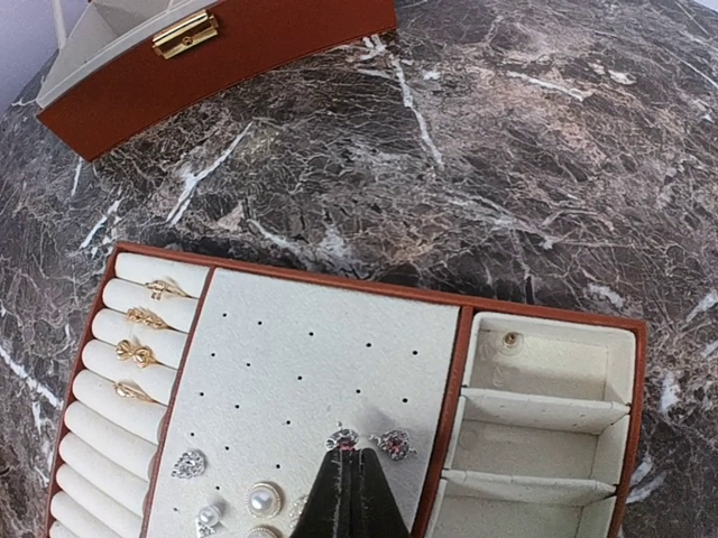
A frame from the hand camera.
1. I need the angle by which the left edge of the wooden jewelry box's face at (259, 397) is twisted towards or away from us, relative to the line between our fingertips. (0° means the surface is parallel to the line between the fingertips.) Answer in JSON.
{"direction": "away", "degrees": 13}
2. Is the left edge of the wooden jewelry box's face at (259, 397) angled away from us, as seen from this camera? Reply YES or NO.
YES
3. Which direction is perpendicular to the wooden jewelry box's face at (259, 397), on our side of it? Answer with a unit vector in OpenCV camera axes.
[-0.20, -0.38, -0.90]
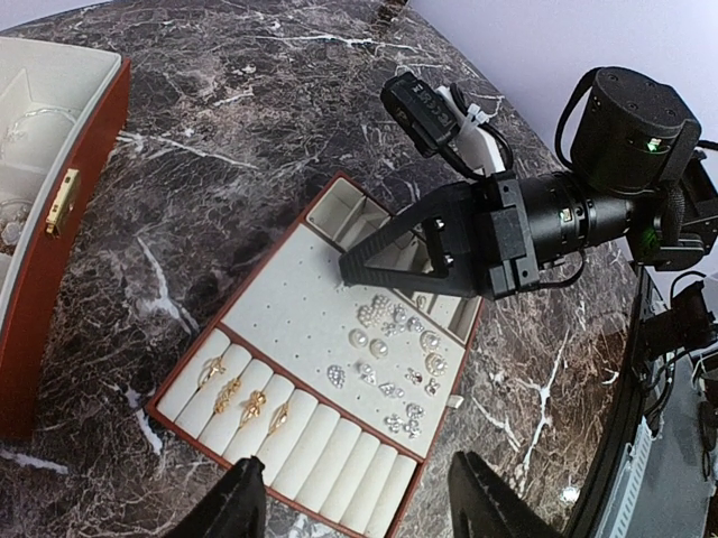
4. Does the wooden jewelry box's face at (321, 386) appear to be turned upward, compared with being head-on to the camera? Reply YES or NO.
YES
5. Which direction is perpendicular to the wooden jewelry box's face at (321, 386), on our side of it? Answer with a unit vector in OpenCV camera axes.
[0.45, -0.41, -0.79]
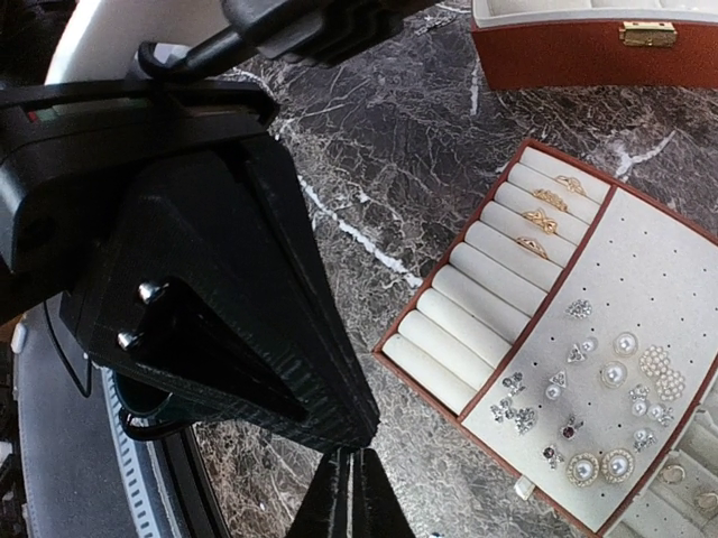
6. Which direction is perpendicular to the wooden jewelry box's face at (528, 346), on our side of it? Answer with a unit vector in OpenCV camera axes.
[-0.47, -0.35, -0.81]
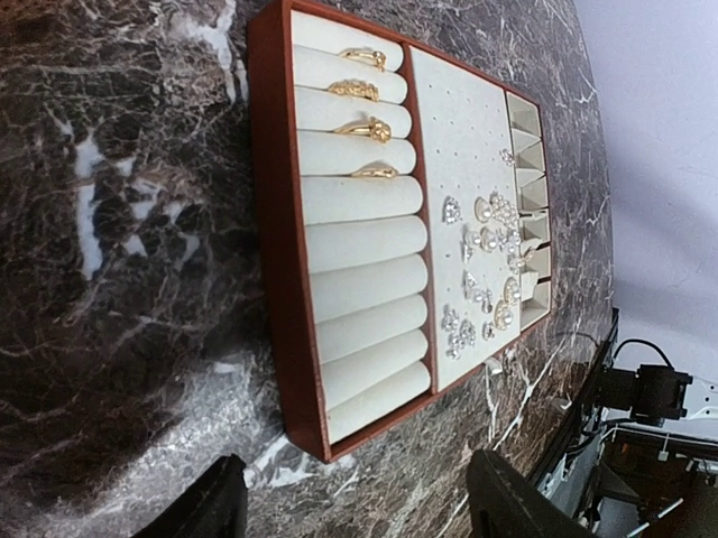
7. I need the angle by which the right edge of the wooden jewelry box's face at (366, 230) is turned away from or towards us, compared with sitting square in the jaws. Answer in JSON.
{"direction": "away", "degrees": 41}
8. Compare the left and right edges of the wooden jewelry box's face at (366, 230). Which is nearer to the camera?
The left edge
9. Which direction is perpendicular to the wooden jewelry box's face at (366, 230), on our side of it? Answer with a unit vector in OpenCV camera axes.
[0.67, 0.05, -0.74]
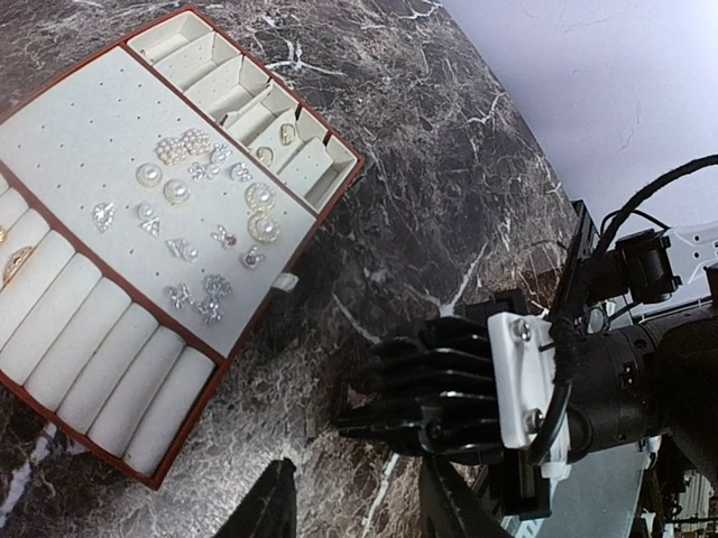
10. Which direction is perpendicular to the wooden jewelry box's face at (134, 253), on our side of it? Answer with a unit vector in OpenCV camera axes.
[0.59, -0.26, -0.76]
